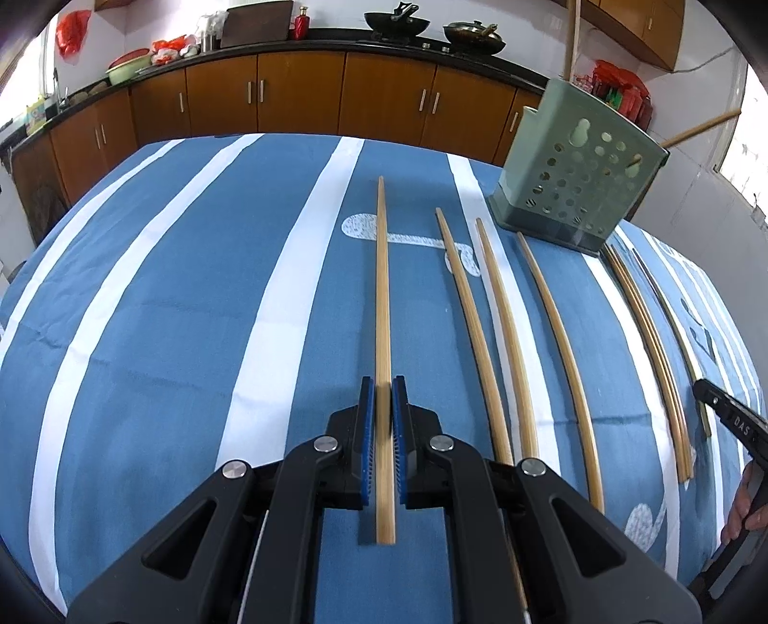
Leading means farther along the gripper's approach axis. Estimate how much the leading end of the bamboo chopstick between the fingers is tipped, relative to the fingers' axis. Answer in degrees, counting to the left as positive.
0
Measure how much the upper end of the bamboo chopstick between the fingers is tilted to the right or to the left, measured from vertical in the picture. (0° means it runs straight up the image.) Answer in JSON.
{"direction": "left", "degrees": 1}
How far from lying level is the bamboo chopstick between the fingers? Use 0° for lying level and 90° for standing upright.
0 degrees
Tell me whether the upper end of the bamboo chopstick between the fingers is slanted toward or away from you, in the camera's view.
Away
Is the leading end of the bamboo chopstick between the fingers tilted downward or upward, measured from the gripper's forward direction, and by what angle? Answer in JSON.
{"direction": "up", "degrees": 36}
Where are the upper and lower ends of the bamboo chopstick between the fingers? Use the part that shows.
381,176 and 384,544
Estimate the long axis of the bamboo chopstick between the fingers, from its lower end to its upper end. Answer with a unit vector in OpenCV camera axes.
x=-0.01, y=-0.78, z=0.62
